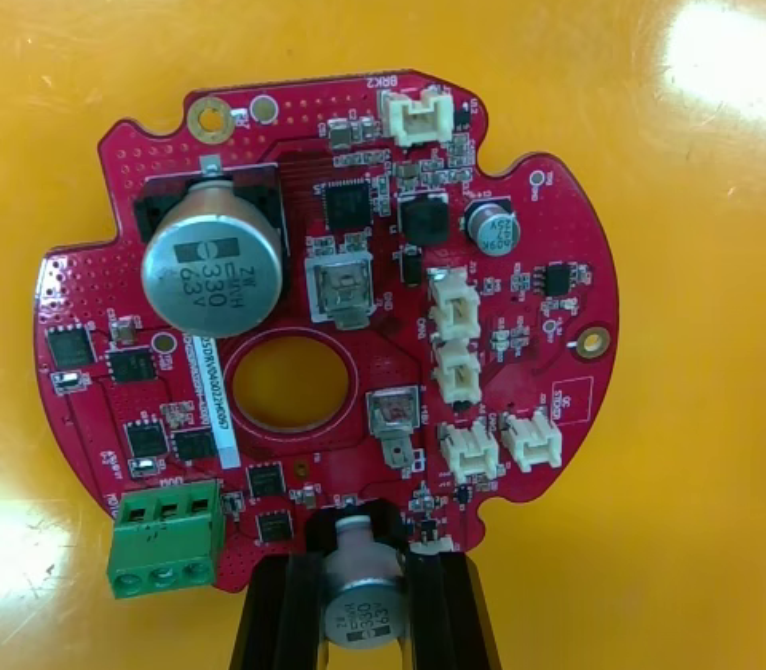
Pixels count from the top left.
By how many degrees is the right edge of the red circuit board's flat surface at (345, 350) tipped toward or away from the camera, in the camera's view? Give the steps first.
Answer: Normal (right, down, forward): [0.15, 0.40, -0.91]
Result: 6 degrees away
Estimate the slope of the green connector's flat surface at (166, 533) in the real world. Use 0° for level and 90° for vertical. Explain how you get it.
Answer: Normal (right, down, forward): [0.03, -0.84, -0.54]
Up: [0.28, 0.34, -0.90]
Result: 78 degrees
